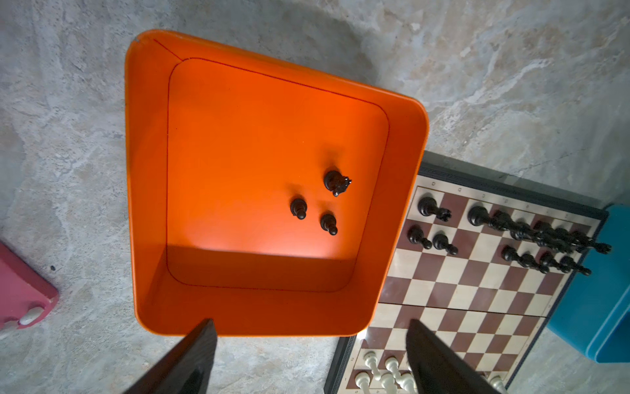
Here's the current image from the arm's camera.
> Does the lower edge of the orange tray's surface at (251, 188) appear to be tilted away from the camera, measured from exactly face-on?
yes
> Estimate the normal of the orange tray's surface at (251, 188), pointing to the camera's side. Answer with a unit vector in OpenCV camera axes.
[0.19, 0.28, -0.94]
